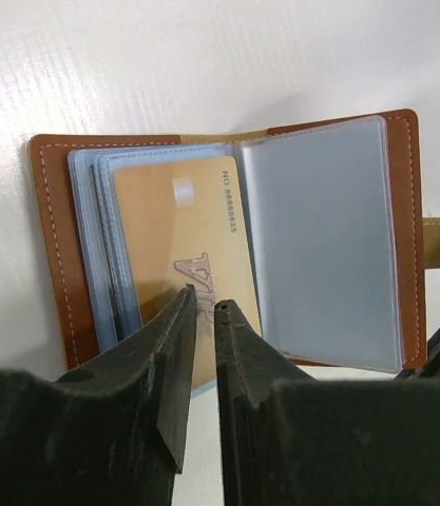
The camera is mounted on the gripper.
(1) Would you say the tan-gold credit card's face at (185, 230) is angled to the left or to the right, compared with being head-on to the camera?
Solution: Right.
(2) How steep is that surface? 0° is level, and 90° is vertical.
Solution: 0°.
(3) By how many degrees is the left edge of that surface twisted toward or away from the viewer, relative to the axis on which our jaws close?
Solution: Toward by 38°.
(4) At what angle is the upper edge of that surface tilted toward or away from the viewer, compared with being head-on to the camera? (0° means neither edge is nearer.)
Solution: 0°.
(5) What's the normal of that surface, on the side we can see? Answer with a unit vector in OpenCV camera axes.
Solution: (0.61, 0.04, -0.79)
